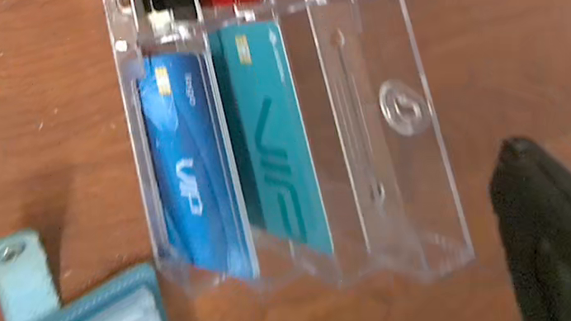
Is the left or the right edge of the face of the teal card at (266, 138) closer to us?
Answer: The right edge.
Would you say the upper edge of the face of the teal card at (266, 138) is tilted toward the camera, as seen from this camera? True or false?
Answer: True.
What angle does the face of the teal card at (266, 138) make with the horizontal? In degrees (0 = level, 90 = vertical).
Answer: 74°.
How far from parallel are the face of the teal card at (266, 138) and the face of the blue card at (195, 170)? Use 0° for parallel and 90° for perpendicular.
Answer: 14°.
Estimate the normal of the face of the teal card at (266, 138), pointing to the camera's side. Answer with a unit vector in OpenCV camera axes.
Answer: x=-0.71, y=0.38, z=-0.60
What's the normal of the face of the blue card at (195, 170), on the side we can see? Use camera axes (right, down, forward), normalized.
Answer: x=-0.53, y=0.38, z=-0.75
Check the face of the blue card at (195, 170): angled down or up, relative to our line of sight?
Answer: Down.
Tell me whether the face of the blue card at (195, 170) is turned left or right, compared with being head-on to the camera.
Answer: Left.
